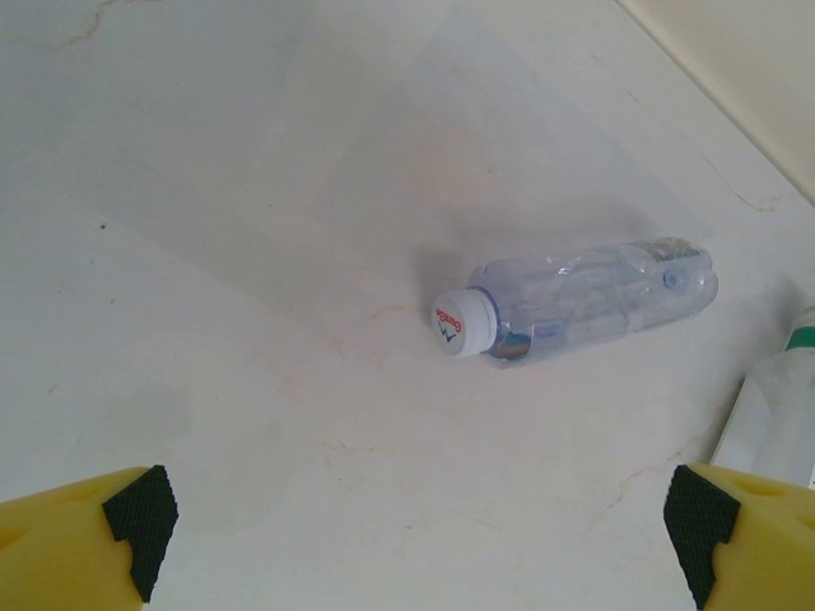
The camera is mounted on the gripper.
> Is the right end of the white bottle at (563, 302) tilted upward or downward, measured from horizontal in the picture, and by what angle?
Upward by 12°
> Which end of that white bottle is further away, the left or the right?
The right end
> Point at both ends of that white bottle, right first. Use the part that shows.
(714, 270) and (433, 330)
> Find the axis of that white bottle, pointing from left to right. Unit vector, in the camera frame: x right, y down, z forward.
[0.90, -0.17, 0.40]
